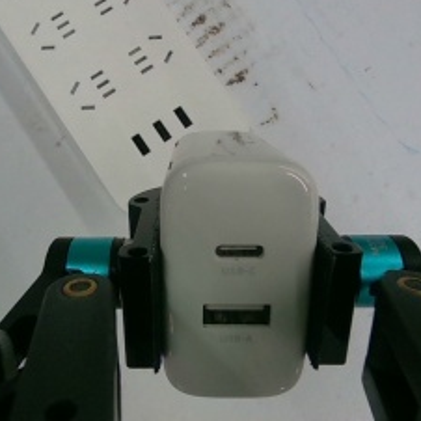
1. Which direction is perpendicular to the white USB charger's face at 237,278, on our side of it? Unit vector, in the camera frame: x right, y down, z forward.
x=0.05, y=0.26, z=-0.96
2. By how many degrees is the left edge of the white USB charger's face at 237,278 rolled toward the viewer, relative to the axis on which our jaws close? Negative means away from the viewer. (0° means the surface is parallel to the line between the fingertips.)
-1
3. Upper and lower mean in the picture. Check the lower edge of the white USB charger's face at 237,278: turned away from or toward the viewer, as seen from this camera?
away from the viewer
